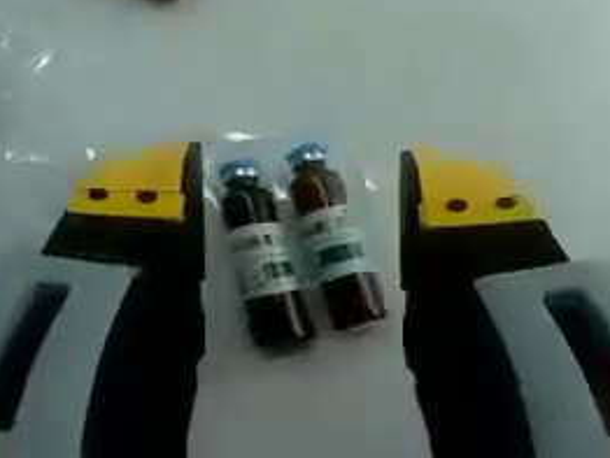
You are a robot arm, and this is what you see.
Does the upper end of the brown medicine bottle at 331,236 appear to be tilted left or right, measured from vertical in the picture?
Left.
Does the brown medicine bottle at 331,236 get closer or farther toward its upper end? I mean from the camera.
Farther.
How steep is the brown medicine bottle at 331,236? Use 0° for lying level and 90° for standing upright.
1 degree.
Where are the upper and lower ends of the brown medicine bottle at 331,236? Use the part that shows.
301,144 and 363,325
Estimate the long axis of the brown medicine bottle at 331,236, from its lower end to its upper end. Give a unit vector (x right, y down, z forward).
[-0.26, -0.93, 0.26]
